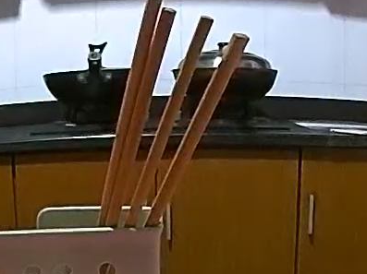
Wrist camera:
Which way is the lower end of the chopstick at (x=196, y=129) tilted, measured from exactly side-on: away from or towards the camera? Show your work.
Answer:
Ends: lower (x=150, y=226); upper (x=242, y=34)
Axis, upper to lower (right, down, forward): x=-0.40, y=0.86, z=0.32
Result: Away from the camera
